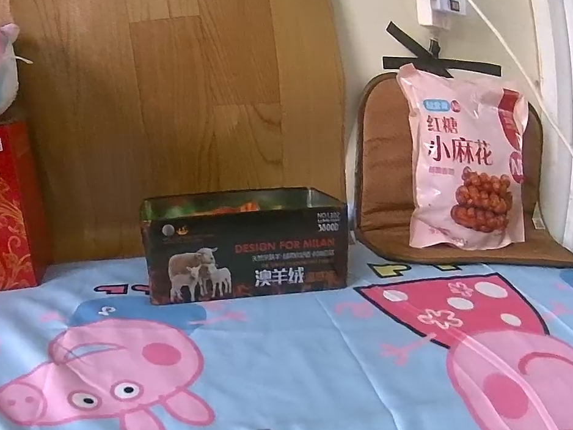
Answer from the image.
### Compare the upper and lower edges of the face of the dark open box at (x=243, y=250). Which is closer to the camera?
the upper edge

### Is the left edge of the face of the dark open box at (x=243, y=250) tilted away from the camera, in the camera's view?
nope

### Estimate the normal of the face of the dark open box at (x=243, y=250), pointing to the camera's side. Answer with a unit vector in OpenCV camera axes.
x=0.28, y=0.19, z=-0.94

